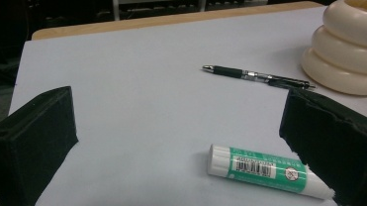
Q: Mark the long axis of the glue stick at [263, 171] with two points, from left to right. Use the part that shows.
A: [208, 158] and [333, 187]
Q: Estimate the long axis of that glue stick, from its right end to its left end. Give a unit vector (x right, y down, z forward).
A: x=-0.98, y=-0.19, z=0.01
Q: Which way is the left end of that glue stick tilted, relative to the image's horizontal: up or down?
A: Up
